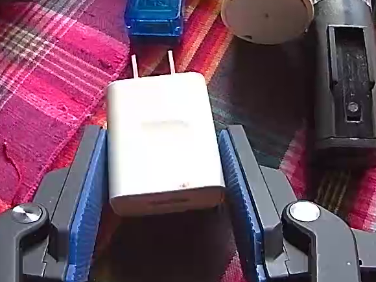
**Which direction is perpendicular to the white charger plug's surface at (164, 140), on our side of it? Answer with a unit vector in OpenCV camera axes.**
x=0.00, y=-0.45, z=-0.89

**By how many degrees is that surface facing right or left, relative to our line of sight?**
3 degrees left

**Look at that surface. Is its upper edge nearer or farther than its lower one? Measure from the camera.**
farther

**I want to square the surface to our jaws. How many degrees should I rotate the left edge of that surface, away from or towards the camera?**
turn it 4 degrees towards the camera

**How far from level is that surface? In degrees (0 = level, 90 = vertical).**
3 degrees

